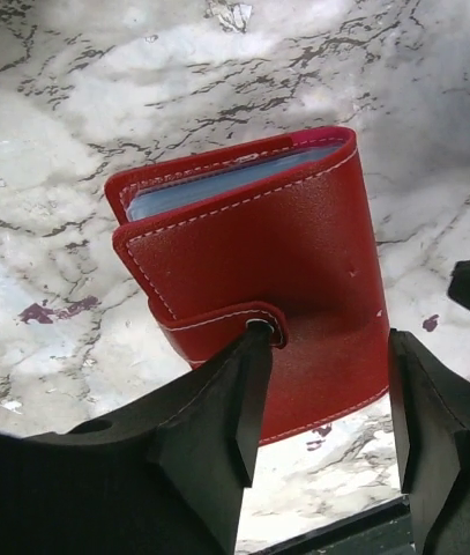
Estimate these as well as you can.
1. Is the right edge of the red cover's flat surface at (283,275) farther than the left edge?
Yep.
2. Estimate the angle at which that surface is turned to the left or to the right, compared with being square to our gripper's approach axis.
19° right.
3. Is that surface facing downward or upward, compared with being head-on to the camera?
Down.
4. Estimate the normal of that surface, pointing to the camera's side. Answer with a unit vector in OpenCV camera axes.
x=0.11, y=0.52, z=-0.85
